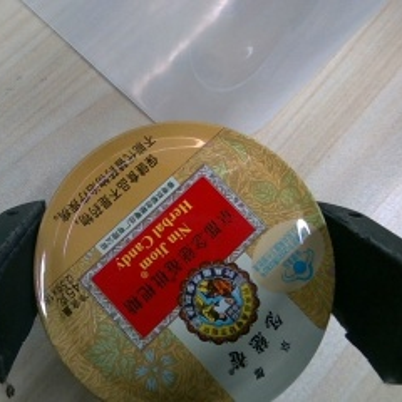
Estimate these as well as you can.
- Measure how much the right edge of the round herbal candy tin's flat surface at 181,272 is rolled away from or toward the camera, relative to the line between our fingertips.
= 2 degrees away from the camera
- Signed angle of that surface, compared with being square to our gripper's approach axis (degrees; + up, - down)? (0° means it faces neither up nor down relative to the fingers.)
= 28
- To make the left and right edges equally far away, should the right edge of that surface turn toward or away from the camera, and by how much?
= Turn it 7 degrees toward the camera
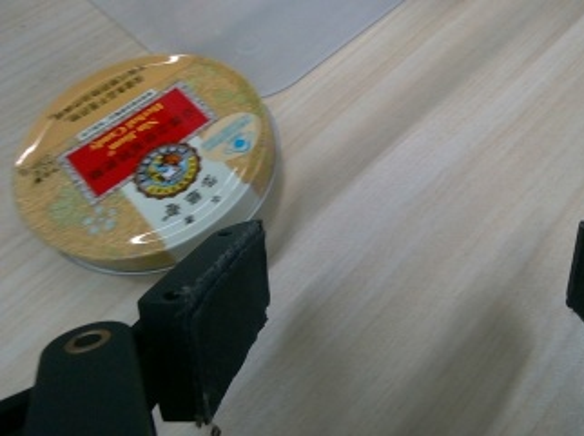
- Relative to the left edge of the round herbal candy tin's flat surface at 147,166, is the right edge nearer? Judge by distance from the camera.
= Yes
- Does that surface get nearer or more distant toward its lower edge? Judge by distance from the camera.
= Nearer
